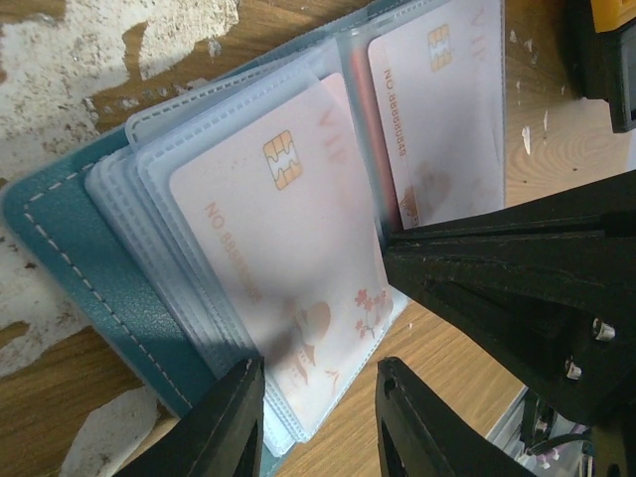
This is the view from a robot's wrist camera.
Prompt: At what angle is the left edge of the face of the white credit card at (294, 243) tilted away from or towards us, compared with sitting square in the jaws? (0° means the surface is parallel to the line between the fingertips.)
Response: towards by 48 degrees

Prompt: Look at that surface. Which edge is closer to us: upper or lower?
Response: upper

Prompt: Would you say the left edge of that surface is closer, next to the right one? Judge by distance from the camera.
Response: yes

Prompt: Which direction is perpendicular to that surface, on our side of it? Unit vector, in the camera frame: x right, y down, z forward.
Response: [0.74, 0.19, -0.65]

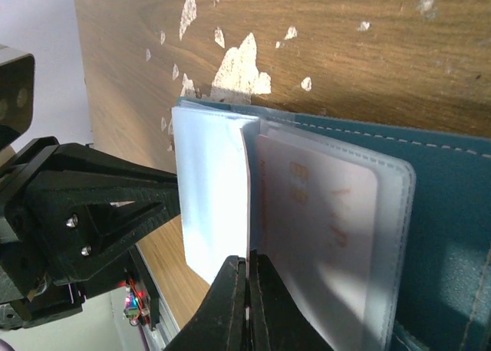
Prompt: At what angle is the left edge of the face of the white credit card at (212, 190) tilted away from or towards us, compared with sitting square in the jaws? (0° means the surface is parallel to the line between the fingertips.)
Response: away by 51 degrees

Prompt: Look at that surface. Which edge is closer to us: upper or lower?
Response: upper

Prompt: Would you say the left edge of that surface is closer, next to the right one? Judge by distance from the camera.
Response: no

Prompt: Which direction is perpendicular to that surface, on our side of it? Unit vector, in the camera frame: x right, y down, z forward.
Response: [-0.78, 0.21, -0.59]

